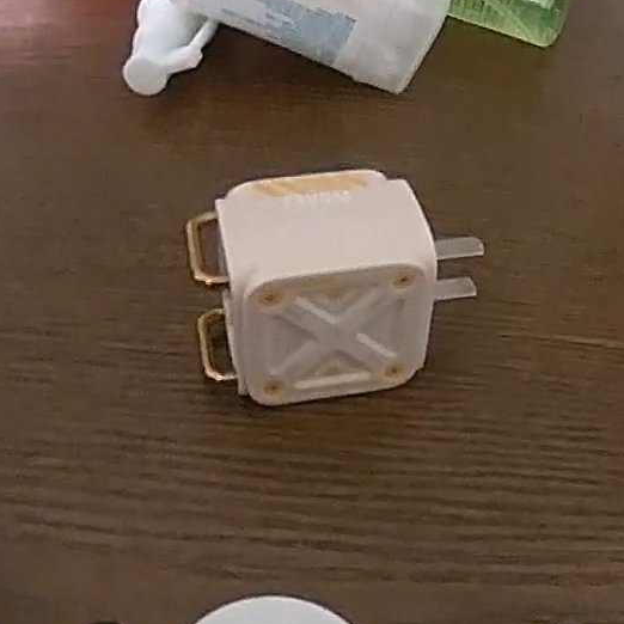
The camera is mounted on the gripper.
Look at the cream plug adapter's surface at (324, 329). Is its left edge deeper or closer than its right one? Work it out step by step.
Normal (right, down, forward): (0.19, 0.69, -0.70)
Result: closer
